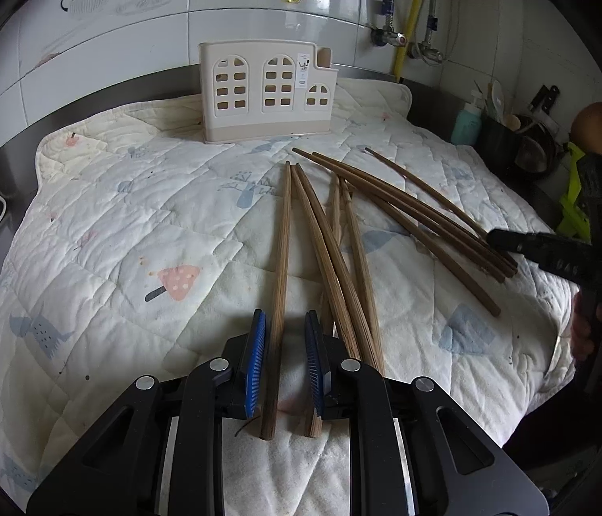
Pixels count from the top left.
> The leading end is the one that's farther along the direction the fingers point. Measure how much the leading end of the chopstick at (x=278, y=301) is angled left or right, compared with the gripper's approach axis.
right by 4°
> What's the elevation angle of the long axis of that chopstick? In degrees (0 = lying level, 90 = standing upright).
0°
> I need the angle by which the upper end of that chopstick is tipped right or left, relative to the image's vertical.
right by 5°
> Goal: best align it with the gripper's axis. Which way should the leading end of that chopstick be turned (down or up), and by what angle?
turn it down by 32°
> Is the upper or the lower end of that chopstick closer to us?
lower
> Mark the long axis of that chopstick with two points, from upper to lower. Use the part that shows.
(x=290, y=161) and (x=268, y=440)
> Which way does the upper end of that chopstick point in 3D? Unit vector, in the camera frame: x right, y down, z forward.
[0.01, -0.74, 0.68]
